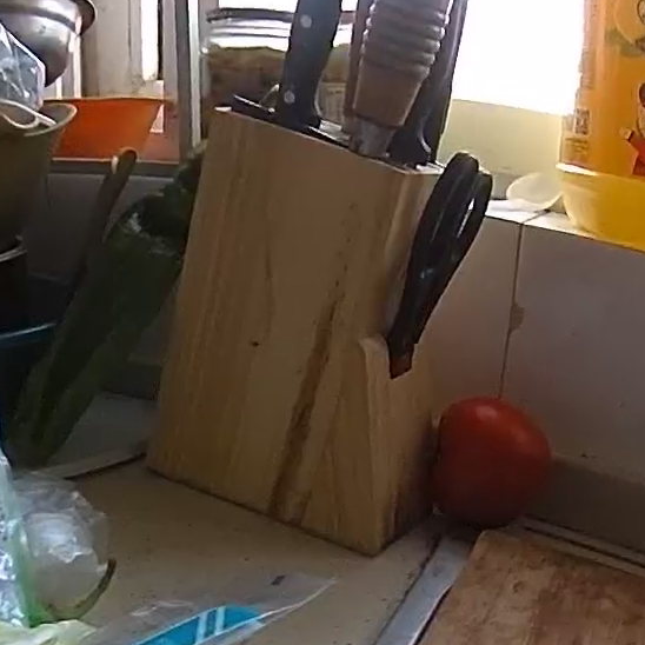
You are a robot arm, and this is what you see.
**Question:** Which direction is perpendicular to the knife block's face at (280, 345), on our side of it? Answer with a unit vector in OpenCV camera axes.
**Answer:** [-0.51, 0.16, -0.84]

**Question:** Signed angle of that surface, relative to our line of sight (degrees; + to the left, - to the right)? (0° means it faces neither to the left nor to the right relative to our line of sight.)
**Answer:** 34

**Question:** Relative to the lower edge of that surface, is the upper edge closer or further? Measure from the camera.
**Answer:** Closer.

